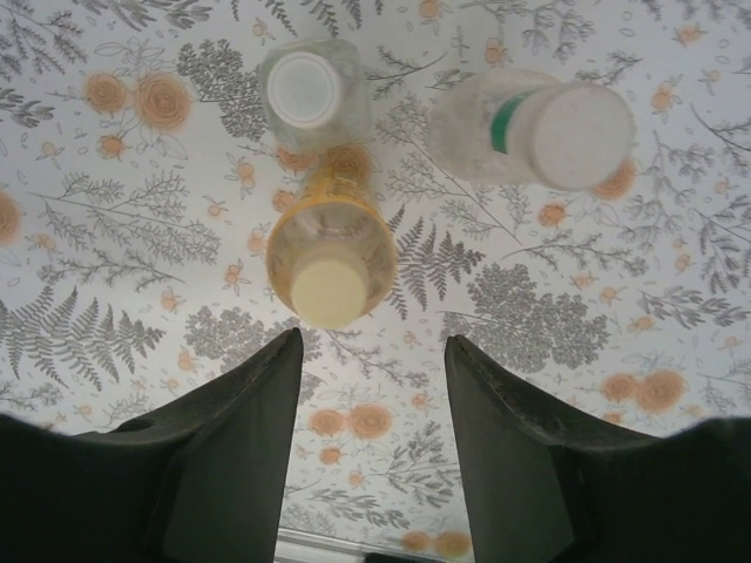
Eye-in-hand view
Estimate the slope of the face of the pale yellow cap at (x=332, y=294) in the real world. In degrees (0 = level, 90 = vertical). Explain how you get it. Normal (right, down, forward): (-0.07, 0.47, -0.88)
Up: (0.03, 0.31, -0.95)
Result: 11°.
